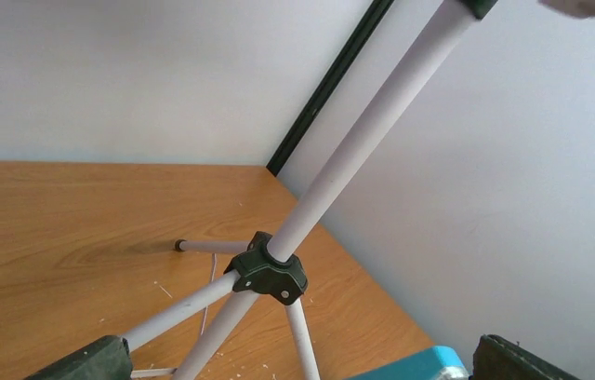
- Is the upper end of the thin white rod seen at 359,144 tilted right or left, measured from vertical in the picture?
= Right.
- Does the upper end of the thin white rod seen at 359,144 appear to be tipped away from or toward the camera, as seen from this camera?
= Toward.
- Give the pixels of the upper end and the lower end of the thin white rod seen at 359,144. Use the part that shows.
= 464,5 and 273,256
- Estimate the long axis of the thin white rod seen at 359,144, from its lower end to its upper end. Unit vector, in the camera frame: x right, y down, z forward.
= (0.55, -0.75, -0.36)
